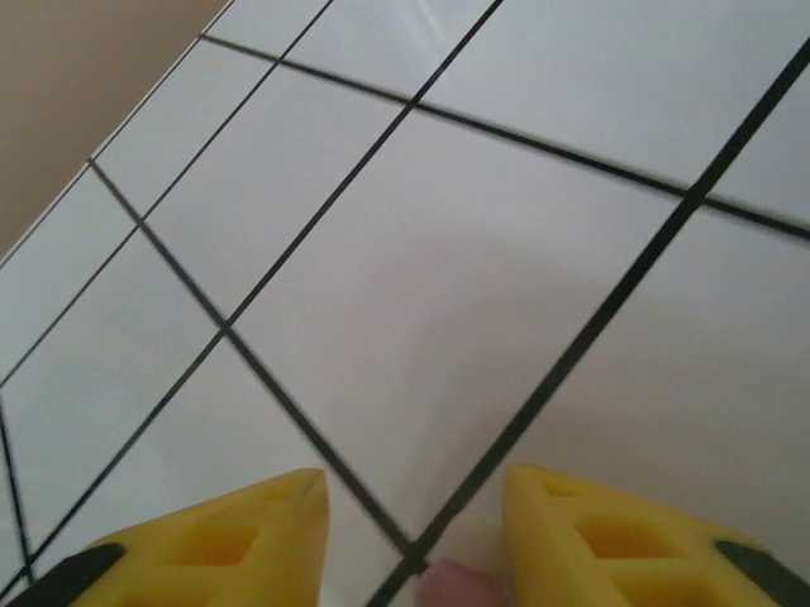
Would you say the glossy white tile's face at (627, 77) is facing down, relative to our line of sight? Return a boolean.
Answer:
False
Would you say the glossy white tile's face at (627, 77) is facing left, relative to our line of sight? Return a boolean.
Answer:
True
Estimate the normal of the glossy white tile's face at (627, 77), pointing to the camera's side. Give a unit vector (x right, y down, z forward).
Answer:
(-0.46, -0.44, -0.77)
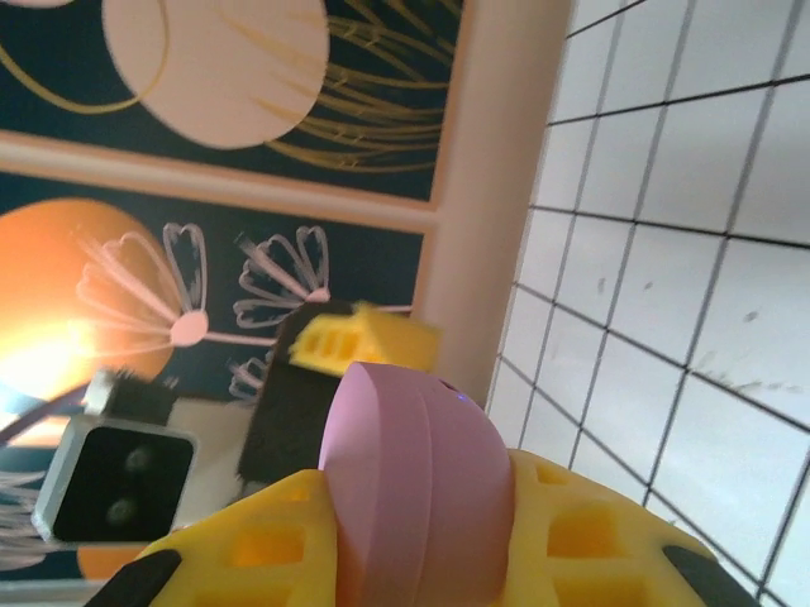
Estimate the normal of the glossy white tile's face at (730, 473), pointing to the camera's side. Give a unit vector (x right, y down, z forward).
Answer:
(-0.96, -0.11, -0.24)
